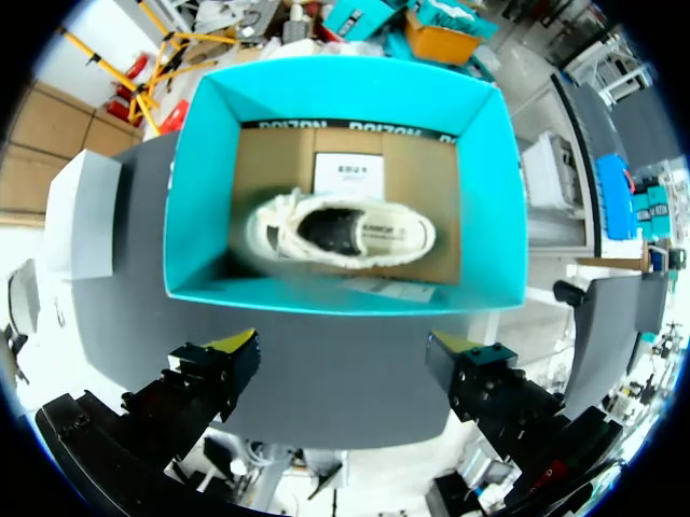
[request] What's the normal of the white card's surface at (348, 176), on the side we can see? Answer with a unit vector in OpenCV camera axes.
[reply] x=0.00, y=0.06, z=-1.00
